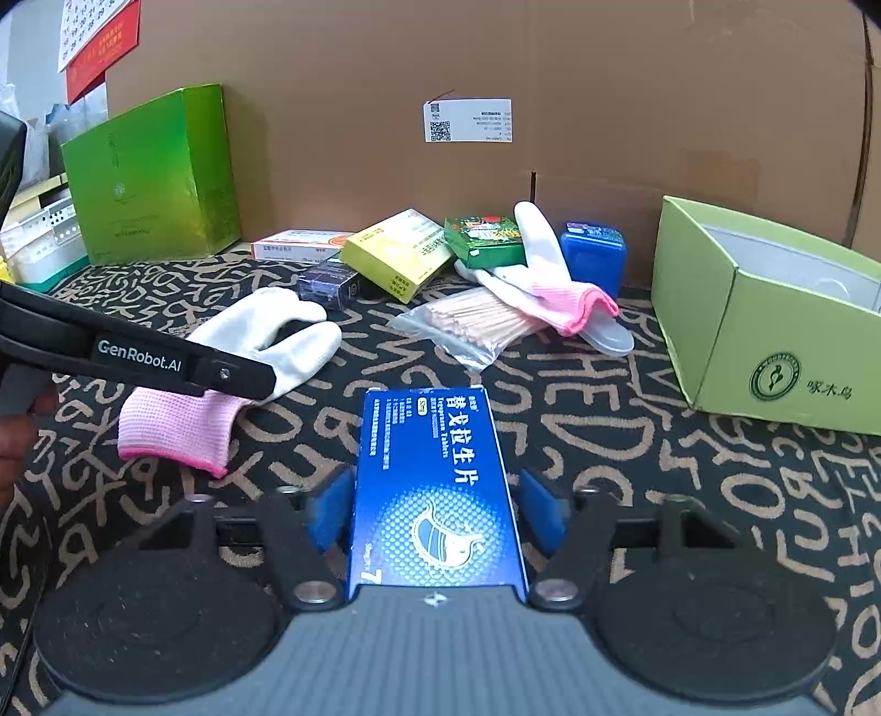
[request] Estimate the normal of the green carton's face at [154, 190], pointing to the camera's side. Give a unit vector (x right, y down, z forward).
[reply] (-0.16, 0.60, -0.78)
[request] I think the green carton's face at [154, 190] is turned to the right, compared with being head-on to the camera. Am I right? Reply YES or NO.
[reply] NO
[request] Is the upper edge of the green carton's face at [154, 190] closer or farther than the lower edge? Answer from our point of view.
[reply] closer
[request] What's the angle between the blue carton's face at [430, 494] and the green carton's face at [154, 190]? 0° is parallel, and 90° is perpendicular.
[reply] 88 degrees
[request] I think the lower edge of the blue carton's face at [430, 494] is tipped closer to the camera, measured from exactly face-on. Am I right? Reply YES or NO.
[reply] YES
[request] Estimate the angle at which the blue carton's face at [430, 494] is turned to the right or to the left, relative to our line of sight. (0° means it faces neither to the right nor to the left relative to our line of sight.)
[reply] 2 degrees to the left
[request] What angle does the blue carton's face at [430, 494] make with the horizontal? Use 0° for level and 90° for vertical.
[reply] 2 degrees
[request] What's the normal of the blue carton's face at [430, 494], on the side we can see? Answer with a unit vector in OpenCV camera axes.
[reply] (-0.02, -0.81, -0.59)
